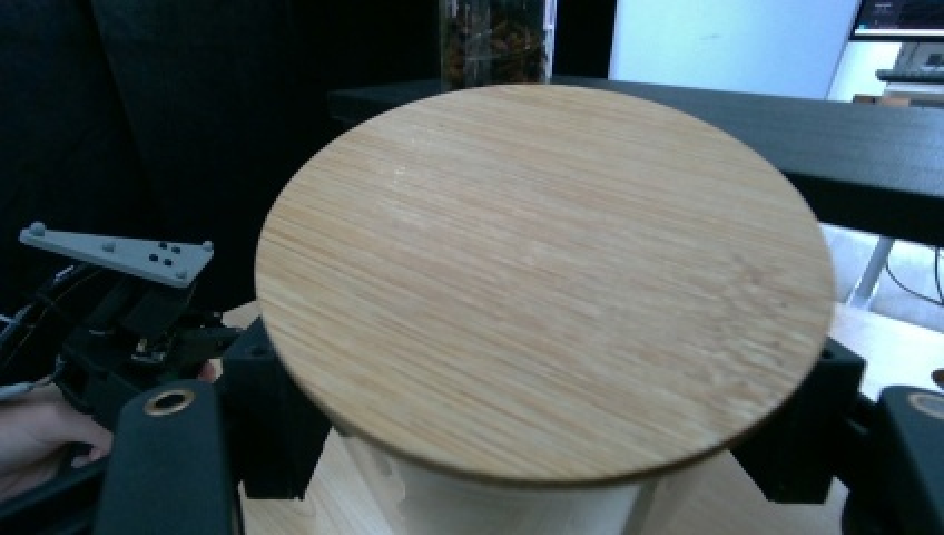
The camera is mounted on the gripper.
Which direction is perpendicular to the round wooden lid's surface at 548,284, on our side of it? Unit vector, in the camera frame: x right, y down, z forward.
(-0.04, -0.69, -0.73)

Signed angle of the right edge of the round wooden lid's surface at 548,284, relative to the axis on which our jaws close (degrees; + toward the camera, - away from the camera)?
3

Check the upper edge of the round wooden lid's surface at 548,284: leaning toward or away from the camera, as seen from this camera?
away from the camera

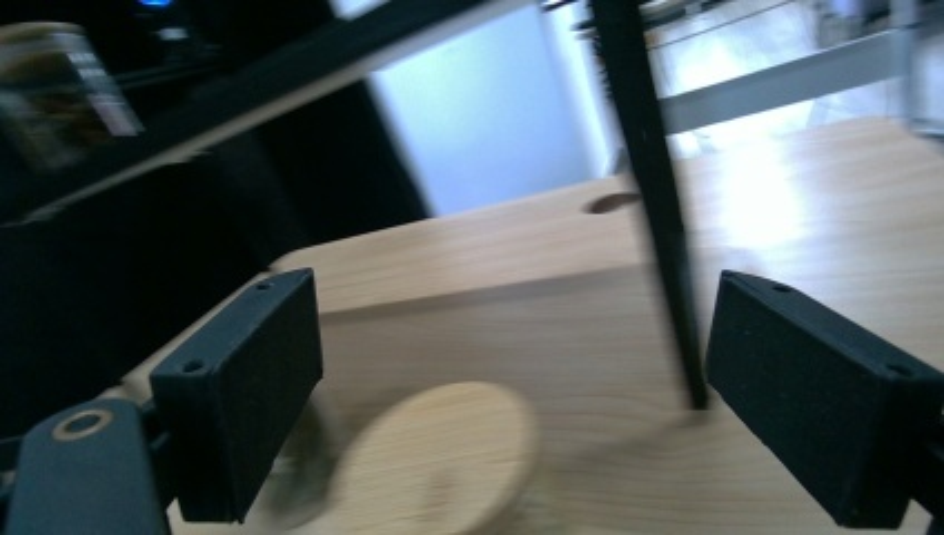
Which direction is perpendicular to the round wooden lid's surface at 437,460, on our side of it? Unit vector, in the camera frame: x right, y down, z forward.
(-0.35, -0.85, -0.40)

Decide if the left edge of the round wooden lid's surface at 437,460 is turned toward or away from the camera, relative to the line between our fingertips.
away from the camera

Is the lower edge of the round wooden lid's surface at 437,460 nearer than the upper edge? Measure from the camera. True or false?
true

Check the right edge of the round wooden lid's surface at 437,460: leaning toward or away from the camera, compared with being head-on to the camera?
toward the camera

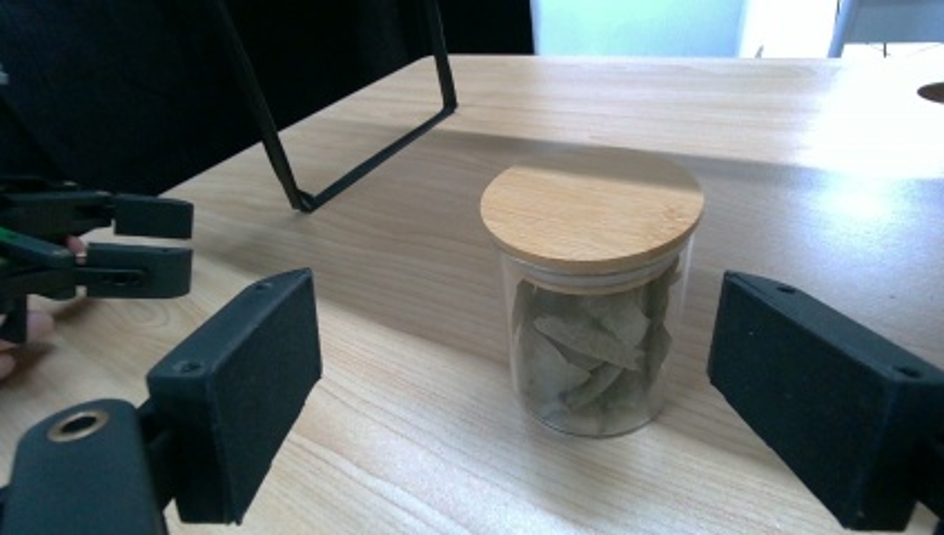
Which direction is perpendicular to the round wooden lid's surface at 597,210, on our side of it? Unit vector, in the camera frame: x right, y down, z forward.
(-0.17, -0.77, -0.61)

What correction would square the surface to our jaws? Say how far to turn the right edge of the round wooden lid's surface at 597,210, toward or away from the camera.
turn it 10° away from the camera

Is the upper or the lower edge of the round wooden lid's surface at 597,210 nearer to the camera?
the lower edge

